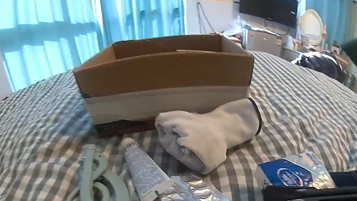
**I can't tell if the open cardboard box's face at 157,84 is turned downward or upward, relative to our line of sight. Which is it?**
down

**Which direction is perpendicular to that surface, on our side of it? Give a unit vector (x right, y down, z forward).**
[0.05, 0.41, -0.91]

